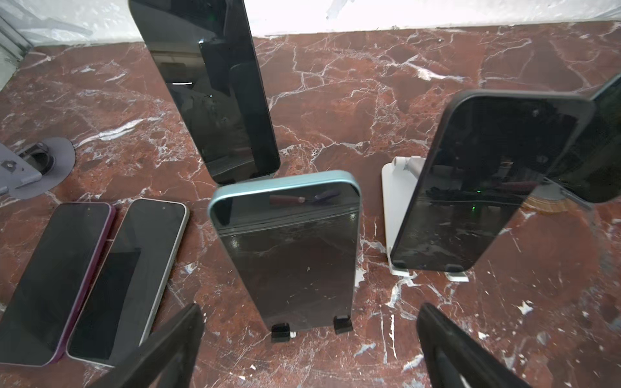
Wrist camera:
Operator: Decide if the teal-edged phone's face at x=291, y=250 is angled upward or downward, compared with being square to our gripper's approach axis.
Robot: Downward.
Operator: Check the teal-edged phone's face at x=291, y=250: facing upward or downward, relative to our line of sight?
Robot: Downward.
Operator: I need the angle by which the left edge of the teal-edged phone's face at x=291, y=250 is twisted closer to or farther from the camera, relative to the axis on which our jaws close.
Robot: 5 deg closer to the camera.
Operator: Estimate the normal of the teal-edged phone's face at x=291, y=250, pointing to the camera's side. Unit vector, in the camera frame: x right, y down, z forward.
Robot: x=0.10, y=0.65, z=-0.76
